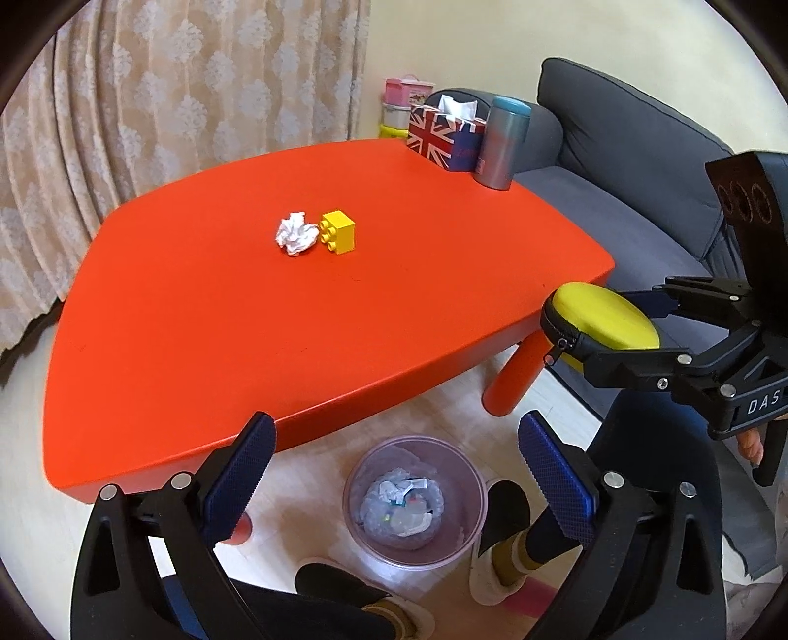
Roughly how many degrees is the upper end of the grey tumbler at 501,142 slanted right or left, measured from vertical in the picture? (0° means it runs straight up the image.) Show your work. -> Ends: upper 511,98; lower 490,187
Result: Right by 14 degrees.
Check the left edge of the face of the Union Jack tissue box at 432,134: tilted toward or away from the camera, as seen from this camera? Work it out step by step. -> Normal (right, down, forward): (-0.90, 0.27, -0.34)
Result: Away.
